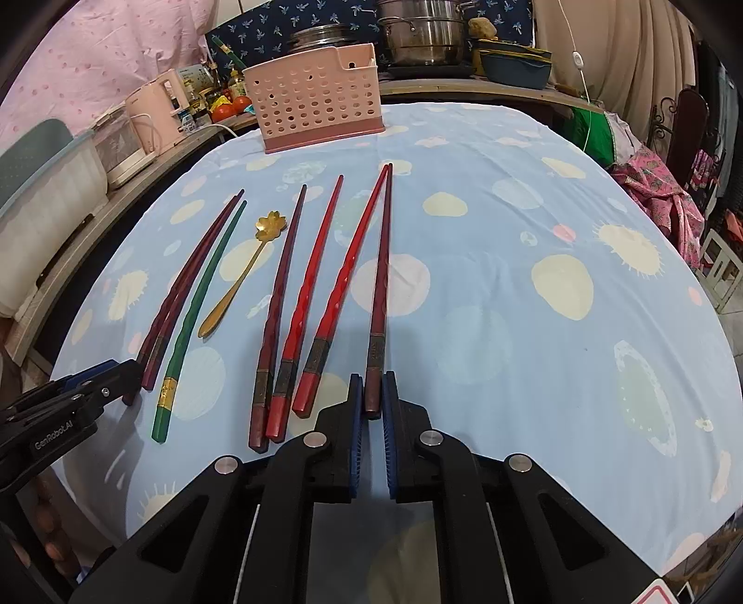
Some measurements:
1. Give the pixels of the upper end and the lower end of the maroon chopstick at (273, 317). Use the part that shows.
(305, 184) and (257, 452)
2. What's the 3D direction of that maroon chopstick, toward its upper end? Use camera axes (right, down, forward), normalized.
(-0.06, -0.75, 0.66)
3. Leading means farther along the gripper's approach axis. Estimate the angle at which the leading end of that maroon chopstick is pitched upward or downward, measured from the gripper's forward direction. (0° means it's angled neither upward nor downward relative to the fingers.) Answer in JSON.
{"direction": "up", "degrees": 36}
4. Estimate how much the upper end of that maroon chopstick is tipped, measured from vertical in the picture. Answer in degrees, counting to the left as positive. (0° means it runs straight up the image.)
-10
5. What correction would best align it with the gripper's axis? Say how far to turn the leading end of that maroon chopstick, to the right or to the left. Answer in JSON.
{"turn": "right", "degrees": 5}
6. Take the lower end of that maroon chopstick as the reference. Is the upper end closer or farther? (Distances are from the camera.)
farther
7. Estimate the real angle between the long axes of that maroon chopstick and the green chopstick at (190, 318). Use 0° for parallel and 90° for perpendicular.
0°
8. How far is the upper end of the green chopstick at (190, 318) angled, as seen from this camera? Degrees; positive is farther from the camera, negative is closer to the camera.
39
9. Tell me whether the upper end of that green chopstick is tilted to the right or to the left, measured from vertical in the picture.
right
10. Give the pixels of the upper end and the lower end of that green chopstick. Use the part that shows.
(245, 201) and (157, 442)
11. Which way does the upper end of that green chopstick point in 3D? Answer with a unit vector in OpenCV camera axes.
(-0.06, -0.75, 0.66)
